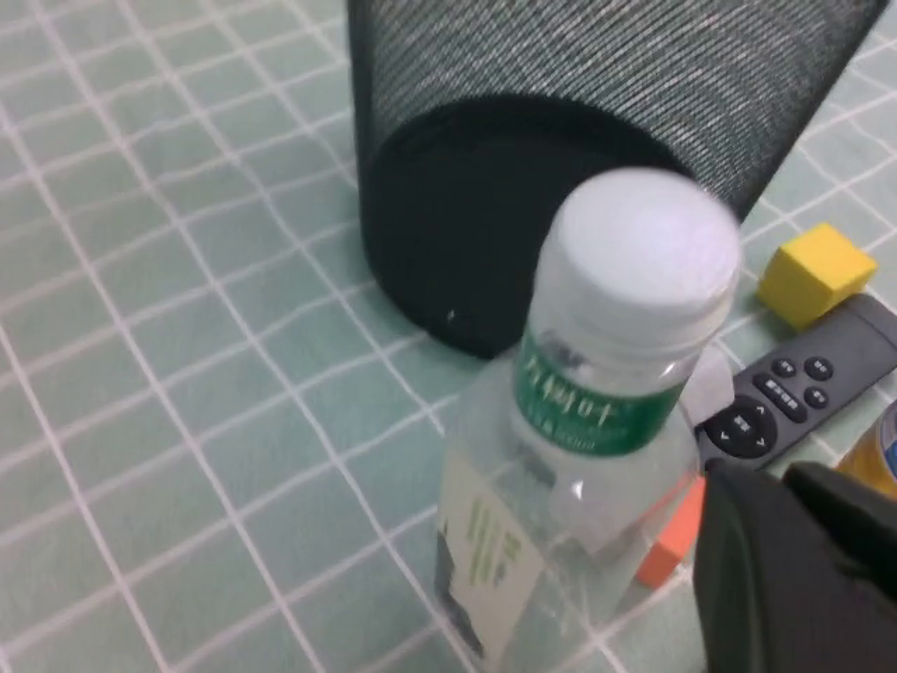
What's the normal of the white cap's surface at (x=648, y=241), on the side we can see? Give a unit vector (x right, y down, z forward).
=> (0.04, -0.57, -0.82)
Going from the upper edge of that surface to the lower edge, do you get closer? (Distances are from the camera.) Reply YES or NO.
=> YES
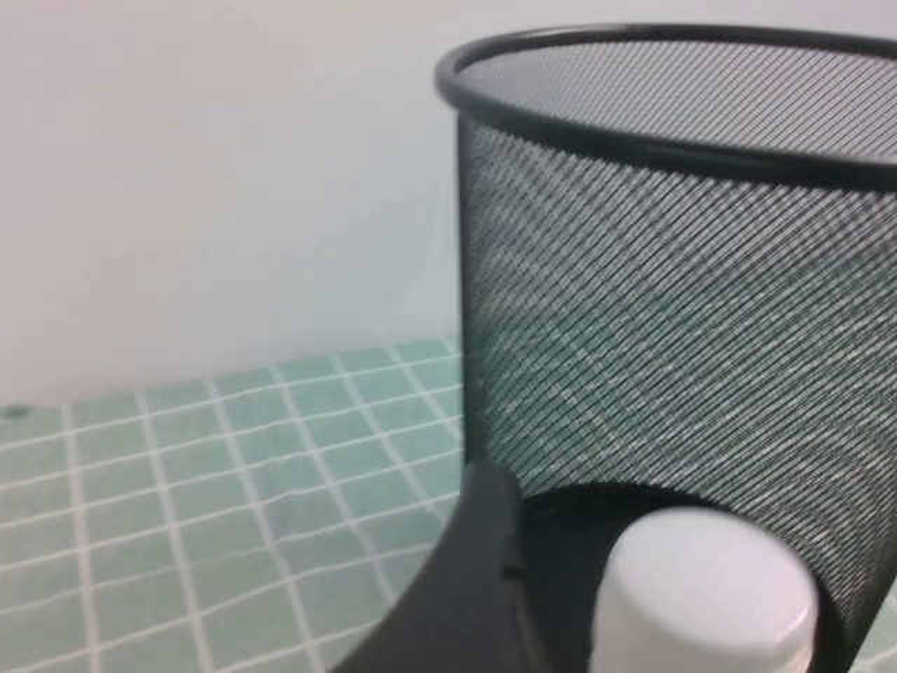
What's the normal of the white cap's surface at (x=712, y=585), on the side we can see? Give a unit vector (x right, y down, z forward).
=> (-0.01, -0.86, -0.51)
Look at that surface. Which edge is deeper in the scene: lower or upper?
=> the upper edge
